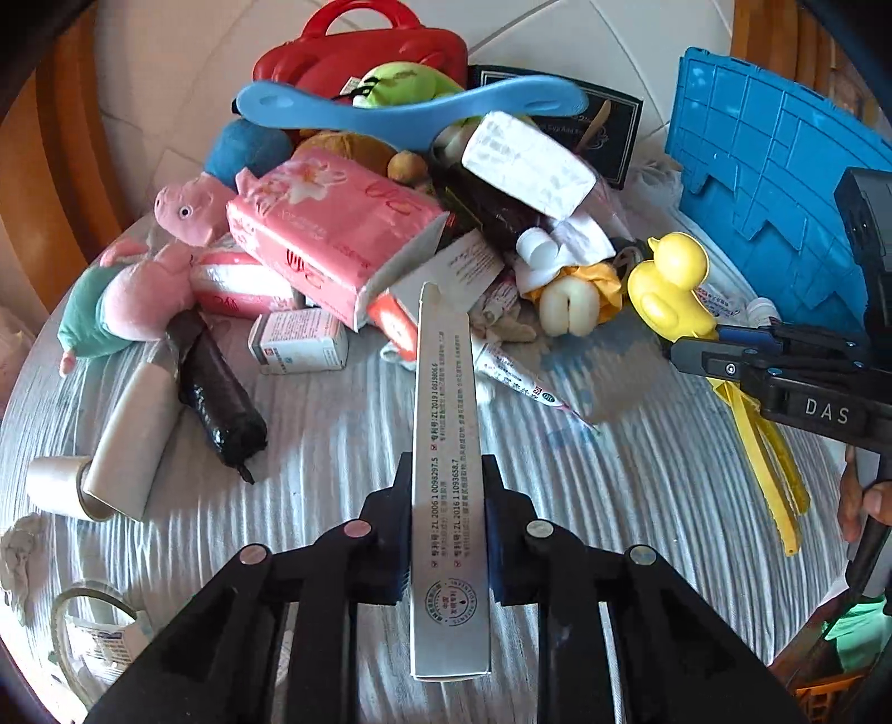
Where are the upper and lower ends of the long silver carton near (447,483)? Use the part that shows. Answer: (443,282) and (451,680)
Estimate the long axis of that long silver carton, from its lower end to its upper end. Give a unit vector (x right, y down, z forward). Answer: [-0.02, -0.76, 0.65]
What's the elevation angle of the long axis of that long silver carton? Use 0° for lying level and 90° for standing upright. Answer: 1 degree
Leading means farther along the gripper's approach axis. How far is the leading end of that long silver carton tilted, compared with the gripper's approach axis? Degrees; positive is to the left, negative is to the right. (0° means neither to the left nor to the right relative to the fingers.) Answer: 1
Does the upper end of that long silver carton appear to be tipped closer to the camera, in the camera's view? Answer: no
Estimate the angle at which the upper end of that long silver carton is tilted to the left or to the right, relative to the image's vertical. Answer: 1 degree left
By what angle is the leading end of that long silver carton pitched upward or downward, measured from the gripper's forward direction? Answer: 36 degrees up
